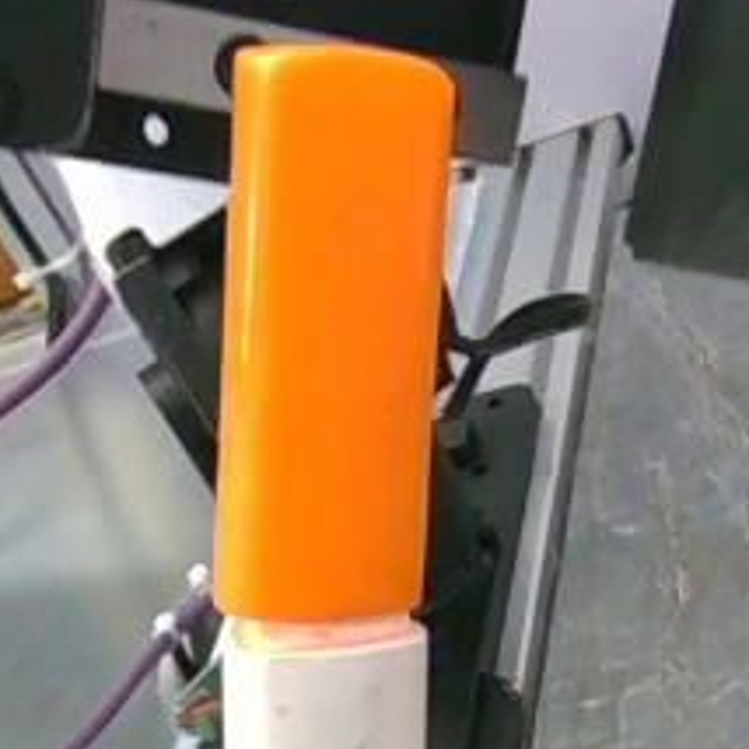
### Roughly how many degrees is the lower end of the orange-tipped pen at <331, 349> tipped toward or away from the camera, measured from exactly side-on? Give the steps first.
Ends: lower <314, 623>; upper <350, 47>
Axis, upper to lower (right, down, forward): (-0.07, 0.99, 0.10)
Result: Away by 5 degrees

